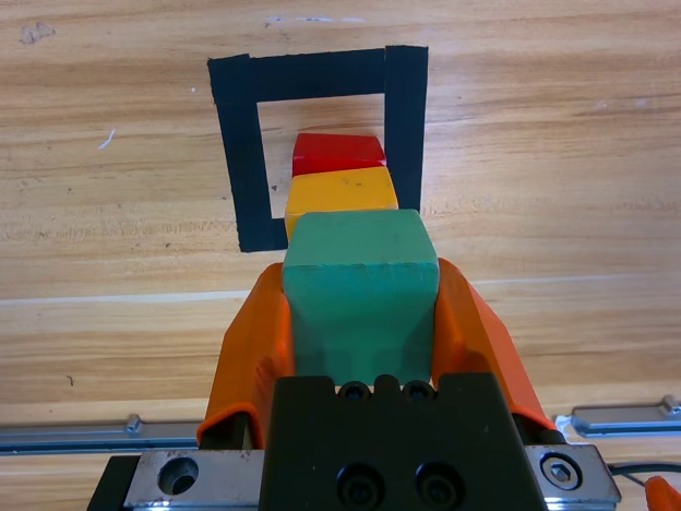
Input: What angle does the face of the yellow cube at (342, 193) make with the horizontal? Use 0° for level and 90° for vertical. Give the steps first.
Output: Normal (right, down, forward): [-0.08, -0.82, -0.57]
Up: [0.01, 0.49, -0.87]
Result: 85 degrees
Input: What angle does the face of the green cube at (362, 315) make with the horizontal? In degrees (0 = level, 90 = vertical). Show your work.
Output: Normal (right, down, forward): [-0.02, 0.43, -0.90]
Up: [0.01, 0.49, -0.87]
Result: 4 degrees
